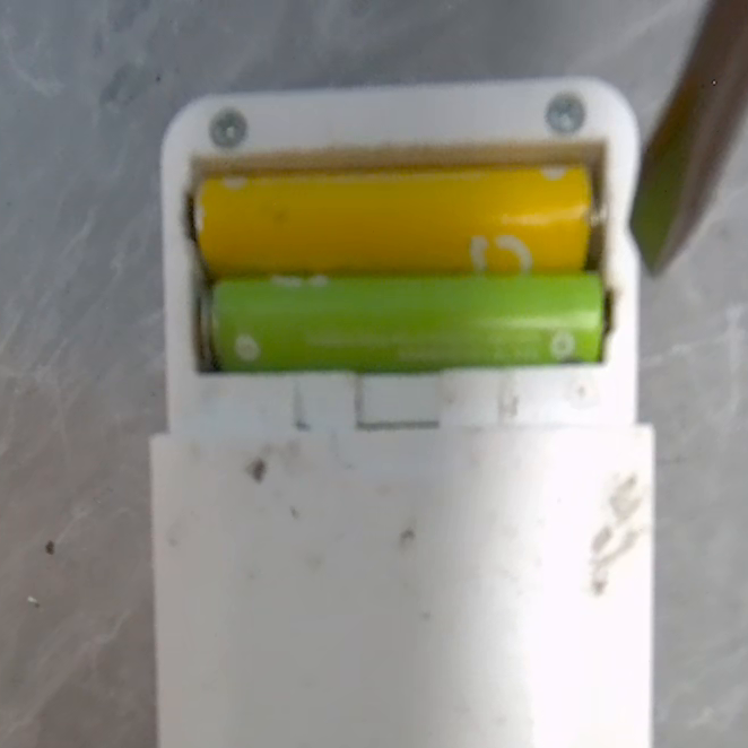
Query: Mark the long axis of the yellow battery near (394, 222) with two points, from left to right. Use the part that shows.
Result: (194, 223) and (592, 221)
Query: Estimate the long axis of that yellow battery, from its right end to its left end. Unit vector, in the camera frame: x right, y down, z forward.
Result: x=-0.99, y=0.00, z=0.12
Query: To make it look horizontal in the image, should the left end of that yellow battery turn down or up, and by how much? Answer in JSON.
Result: {"turn": "none", "degrees": 0}
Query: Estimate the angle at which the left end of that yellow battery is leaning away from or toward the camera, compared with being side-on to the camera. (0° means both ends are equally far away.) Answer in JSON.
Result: {"direction": "away", "degrees": 6}
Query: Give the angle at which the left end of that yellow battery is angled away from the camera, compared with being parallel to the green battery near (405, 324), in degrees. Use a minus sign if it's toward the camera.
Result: 1
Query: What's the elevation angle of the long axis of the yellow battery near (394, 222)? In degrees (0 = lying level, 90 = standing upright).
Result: 20°
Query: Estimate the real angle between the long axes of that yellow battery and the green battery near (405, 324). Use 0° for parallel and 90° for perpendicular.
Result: 2°
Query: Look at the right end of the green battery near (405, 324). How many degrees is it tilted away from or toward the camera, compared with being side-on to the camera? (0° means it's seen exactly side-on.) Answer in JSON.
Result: {"direction": "toward", "degrees": 4}
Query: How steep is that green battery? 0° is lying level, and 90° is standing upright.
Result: 20°
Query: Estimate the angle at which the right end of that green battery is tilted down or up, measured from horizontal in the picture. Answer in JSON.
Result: {"direction": "up", "degrees": 1}
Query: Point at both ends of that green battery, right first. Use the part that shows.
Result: (604, 320) and (205, 328)
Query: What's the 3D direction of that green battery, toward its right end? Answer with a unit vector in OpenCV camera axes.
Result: x=0.99, y=-0.02, z=-0.11
